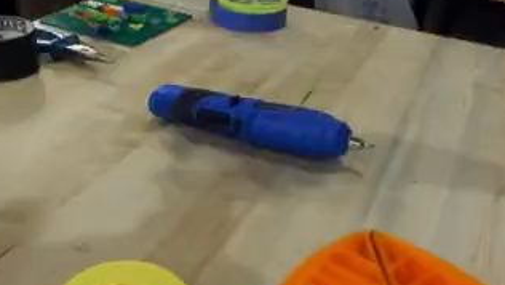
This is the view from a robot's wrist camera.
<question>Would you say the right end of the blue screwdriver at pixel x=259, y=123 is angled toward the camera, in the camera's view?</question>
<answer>yes</answer>
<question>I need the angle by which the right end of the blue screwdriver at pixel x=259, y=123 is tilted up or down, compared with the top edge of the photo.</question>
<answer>down by 13°</answer>
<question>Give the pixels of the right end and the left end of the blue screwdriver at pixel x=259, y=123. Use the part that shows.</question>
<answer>x=370, y=149 and x=149, y=97</answer>
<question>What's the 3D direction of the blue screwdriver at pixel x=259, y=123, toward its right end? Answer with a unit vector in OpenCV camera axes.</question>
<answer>x=0.93, y=0.23, z=-0.28</answer>
